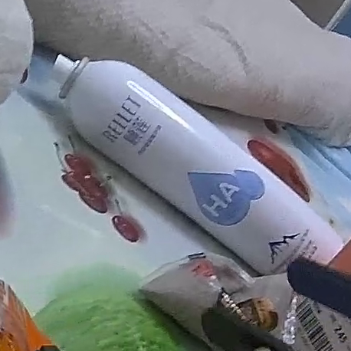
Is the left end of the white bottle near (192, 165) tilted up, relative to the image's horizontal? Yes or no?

yes

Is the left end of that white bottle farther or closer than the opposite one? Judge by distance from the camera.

closer

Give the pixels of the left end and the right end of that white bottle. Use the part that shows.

(54, 65) and (321, 274)

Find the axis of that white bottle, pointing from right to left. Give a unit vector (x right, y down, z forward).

[-0.79, -0.59, -0.13]

